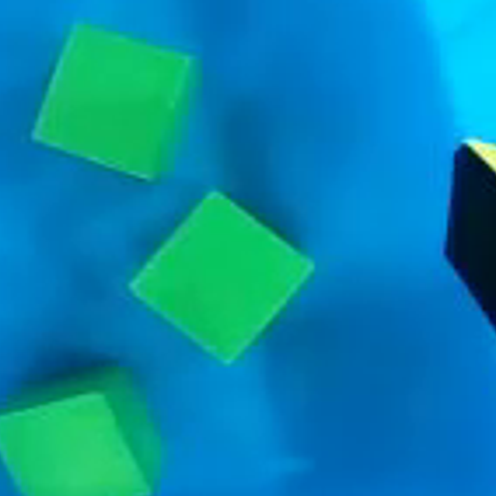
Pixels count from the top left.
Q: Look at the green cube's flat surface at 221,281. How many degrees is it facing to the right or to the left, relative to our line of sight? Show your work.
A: Normal (right, down, forward): [0.04, 0.06, -1.00]
Result: 0 degrees.
